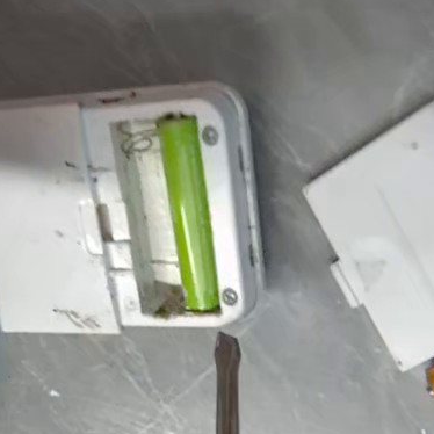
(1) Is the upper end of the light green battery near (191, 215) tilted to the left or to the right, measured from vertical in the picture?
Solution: Left
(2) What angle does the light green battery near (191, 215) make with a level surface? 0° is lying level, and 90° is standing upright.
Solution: 6°
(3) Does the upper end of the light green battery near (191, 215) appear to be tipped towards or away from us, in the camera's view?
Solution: Towards
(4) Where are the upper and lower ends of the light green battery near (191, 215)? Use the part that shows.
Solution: (176, 114) and (204, 312)
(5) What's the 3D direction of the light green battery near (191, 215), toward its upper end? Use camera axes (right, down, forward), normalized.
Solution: (-0.14, -0.97, -0.19)
